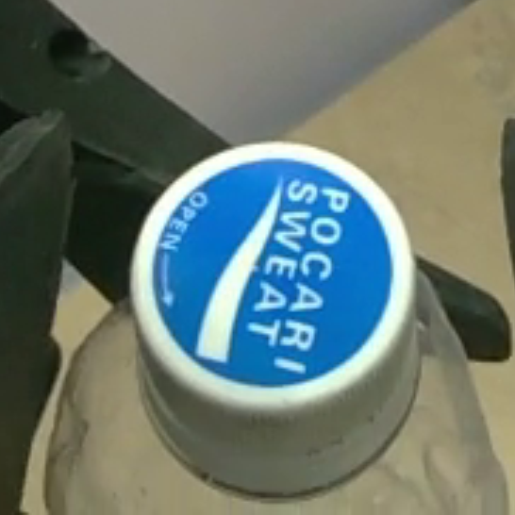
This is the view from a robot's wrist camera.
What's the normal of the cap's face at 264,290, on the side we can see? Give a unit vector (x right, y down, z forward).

[-0.12, -0.39, -0.91]

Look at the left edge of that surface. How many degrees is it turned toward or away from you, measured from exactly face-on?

away from me by 7°

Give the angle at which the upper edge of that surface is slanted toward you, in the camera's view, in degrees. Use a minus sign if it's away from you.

-22

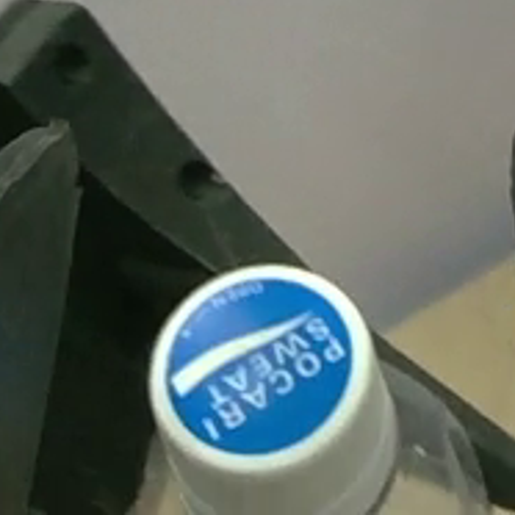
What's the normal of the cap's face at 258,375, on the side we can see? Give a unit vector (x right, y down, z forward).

[-0.21, -0.48, -0.85]

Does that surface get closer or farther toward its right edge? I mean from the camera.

closer

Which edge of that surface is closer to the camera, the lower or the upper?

the lower edge

